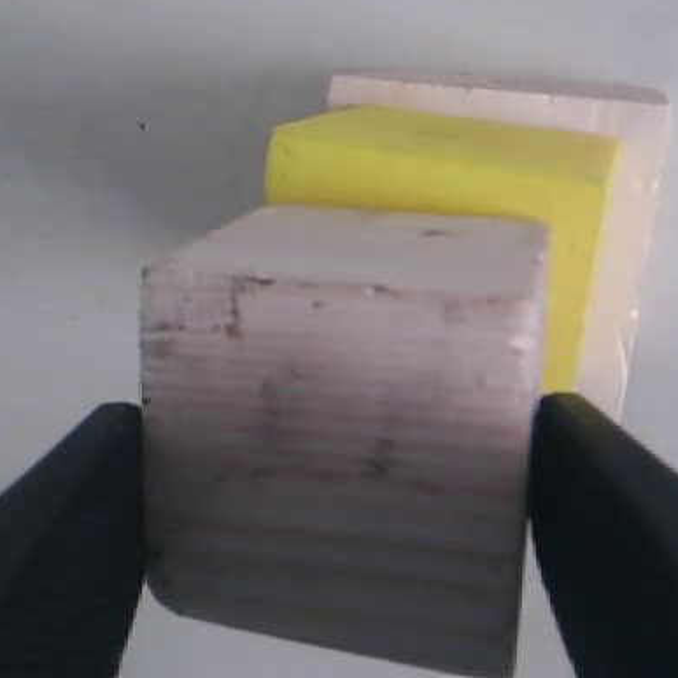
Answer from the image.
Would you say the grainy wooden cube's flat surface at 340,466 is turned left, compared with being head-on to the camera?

Yes.

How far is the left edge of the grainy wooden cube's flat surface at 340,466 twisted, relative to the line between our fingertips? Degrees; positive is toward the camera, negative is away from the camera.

-13

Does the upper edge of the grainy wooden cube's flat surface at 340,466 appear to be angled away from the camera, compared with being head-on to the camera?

No.

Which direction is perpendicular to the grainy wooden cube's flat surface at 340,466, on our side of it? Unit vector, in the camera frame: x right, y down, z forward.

x=-0.20, y=0.30, z=-0.93

